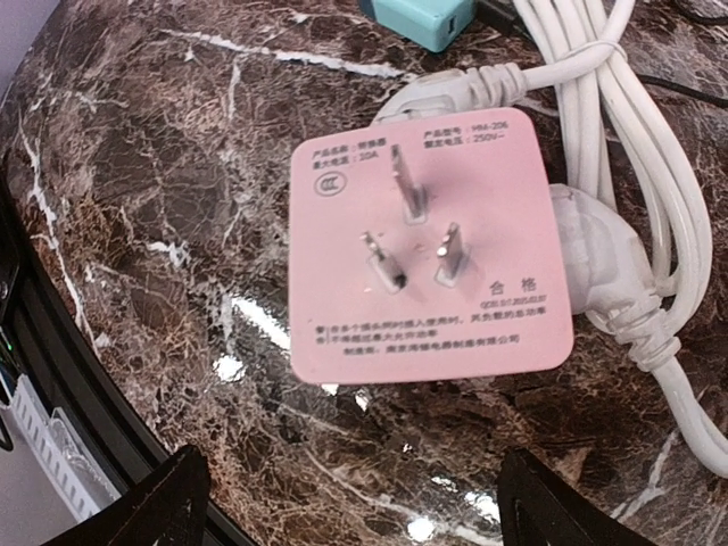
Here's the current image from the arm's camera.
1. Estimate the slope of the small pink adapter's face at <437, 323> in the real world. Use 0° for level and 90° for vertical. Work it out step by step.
Normal (right, down, forward): x=-0.27, y=-0.22, z=-0.94
Up: x=-0.26, y=-0.09, z=-0.96
Result: 7°
